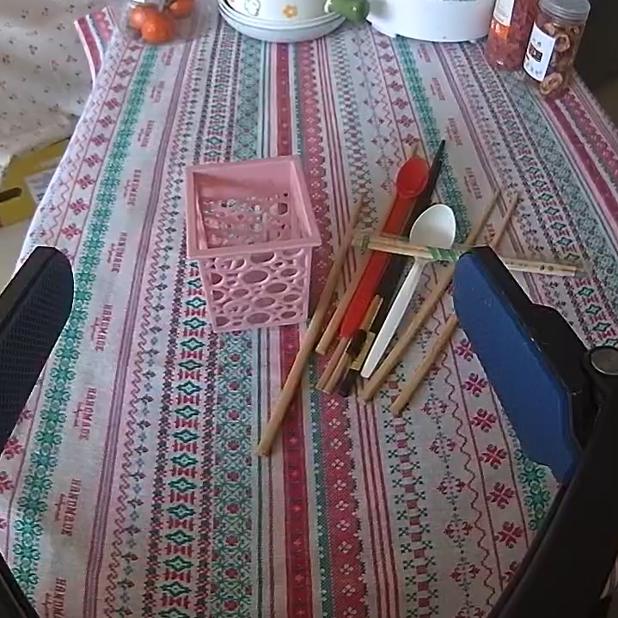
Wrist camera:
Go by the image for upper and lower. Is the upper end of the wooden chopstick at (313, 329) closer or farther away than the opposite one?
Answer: Farther away
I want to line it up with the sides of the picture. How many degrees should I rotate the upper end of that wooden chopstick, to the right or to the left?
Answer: Turn it left by 21°
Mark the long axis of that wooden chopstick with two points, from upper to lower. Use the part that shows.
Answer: (361, 199) and (260, 456)
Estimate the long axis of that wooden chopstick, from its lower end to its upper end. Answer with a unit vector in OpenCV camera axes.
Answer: [0.31, -0.80, 0.51]
